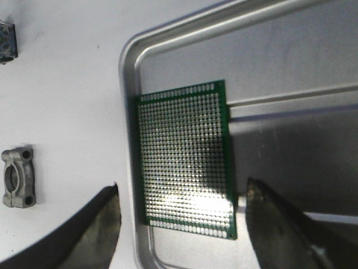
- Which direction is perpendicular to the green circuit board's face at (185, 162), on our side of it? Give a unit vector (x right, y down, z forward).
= x=-0.56, y=0.06, z=-0.82
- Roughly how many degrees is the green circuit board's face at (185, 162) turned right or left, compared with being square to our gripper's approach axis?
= 35 degrees left.
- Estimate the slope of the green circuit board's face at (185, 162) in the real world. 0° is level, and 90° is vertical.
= 1 degree.
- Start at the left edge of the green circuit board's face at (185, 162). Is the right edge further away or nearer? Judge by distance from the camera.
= Nearer.
